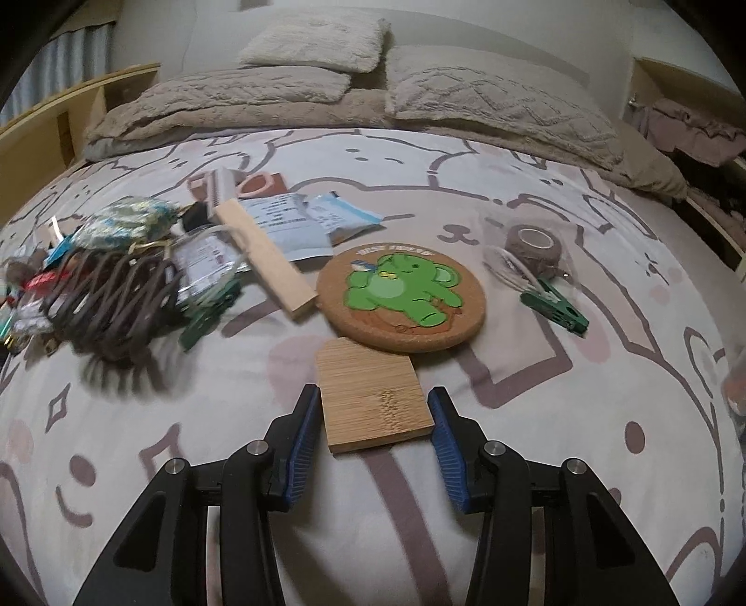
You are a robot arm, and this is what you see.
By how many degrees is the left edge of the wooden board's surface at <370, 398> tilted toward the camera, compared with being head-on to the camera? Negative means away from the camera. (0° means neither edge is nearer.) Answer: 0
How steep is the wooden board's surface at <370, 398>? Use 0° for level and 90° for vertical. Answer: 5 deg.
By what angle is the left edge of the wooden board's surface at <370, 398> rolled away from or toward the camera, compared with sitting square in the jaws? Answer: 0 deg.
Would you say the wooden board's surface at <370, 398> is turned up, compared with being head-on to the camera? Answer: Yes.
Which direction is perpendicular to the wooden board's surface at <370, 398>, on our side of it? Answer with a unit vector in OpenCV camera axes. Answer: (0.01, -0.76, -0.66)
